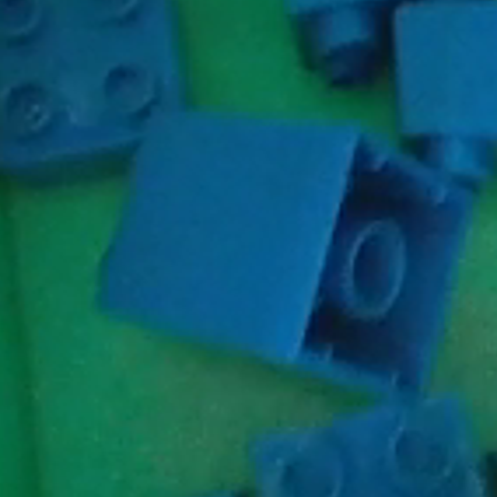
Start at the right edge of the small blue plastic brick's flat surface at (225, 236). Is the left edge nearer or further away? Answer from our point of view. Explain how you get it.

Normal (right, down, forward): x=-0.49, y=-0.29, z=-0.82
Result: further away

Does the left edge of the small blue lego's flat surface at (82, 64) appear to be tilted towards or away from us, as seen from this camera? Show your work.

Normal (right, down, forward): x=-0.09, y=-0.07, z=-0.99
Result: away from us

